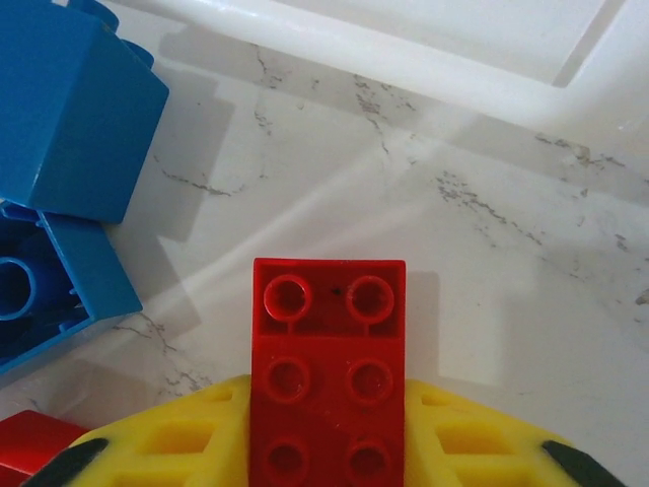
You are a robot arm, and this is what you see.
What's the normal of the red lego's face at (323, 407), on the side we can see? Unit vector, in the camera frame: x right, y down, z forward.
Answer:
(-0.05, -0.07, -1.00)
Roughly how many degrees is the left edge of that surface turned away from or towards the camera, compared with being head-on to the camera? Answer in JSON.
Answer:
{"direction": "away", "degrees": 3}
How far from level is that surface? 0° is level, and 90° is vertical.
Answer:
1 degree
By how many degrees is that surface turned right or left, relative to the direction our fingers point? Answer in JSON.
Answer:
{"direction": "left", "degrees": 3}
